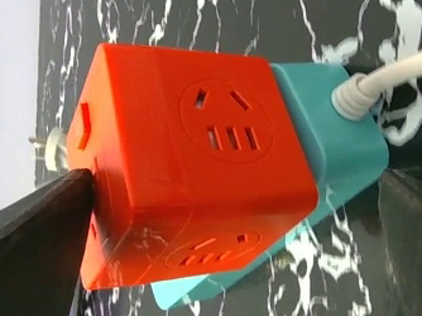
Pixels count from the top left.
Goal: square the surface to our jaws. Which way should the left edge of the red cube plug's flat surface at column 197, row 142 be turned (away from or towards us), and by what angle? turn it away from us by 22°
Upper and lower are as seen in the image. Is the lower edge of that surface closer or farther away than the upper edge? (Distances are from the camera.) closer
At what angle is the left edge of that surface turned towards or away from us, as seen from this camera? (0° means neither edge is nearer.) towards by 20°
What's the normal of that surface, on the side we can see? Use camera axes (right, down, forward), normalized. x=0.32, y=-0.46, z=-0.83
